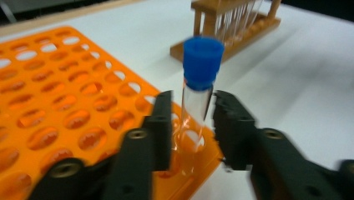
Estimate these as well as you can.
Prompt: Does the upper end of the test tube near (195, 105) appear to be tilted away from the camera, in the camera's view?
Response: nope

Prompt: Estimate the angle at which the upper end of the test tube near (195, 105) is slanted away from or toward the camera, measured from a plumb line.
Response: away from the camera by 2°

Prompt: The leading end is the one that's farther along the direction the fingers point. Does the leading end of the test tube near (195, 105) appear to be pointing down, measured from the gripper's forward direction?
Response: yep

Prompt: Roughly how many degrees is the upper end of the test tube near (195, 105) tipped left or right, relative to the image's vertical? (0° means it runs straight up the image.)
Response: right by 9°

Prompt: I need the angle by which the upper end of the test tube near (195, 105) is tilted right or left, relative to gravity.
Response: left by 1°

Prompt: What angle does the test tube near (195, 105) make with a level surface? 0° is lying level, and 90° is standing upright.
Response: 88°

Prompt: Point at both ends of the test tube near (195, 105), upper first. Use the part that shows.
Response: (206, 37) and (185, 174)

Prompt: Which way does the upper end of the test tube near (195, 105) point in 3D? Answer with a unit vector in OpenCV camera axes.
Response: [0.03, -0.72, -0.69]

